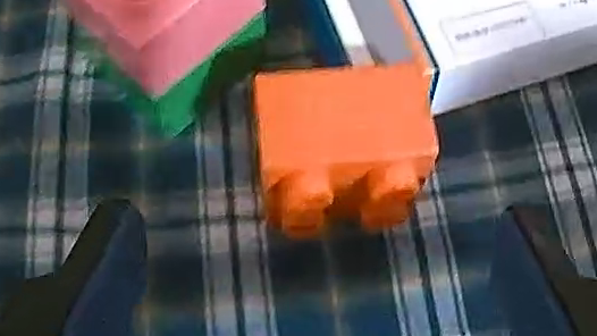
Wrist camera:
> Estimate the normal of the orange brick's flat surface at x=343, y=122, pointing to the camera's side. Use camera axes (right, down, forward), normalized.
(0.04, -0.34, -0.94)
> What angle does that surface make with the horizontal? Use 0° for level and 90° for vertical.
4 deg.
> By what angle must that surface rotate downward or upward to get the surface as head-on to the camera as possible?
Turn it down by 24 deg.
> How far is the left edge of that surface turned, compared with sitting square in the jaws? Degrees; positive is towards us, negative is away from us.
3
